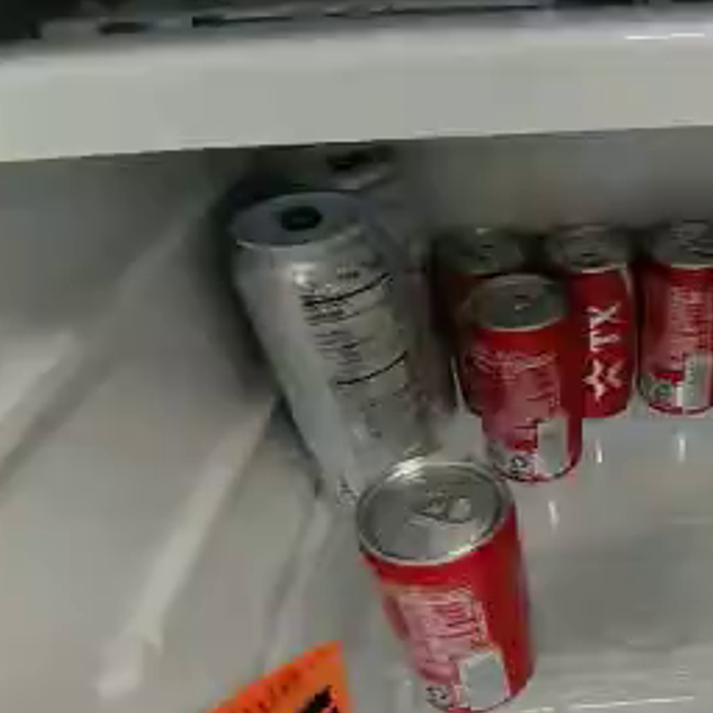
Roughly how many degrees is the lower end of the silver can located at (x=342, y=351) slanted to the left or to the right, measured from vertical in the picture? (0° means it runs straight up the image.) to the right by 18 deg
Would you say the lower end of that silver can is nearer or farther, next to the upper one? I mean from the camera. farther
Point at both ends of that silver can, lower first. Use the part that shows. (x=388, y=488) and (x=290, y=194)
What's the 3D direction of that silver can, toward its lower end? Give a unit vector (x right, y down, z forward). [0.23, 0.86, 0.45]
